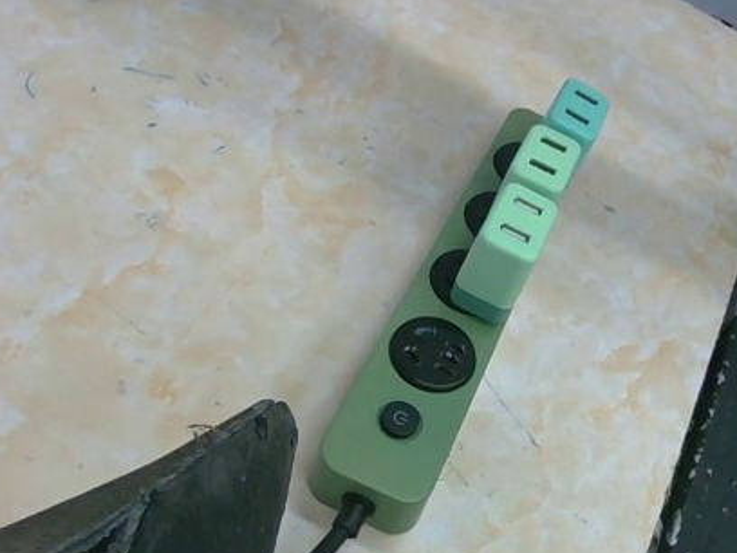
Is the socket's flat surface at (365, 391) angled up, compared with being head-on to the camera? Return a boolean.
true
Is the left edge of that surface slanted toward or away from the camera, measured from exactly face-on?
toward the camera
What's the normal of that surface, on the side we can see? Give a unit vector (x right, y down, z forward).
(0.16, -0.62, -0.77)
